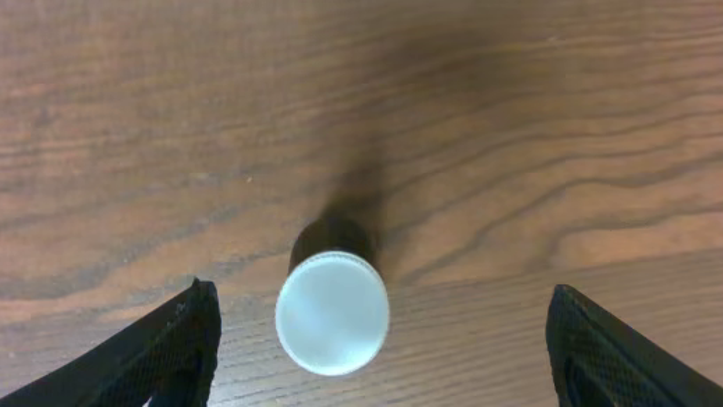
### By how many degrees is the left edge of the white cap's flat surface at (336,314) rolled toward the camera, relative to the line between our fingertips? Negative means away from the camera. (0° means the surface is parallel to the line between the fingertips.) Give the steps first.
Normal (right, down, forward): (0.04, -0.07, -1.00)
Line between the fingertips: (1.00, 0.01, -0.05)
Result: 5

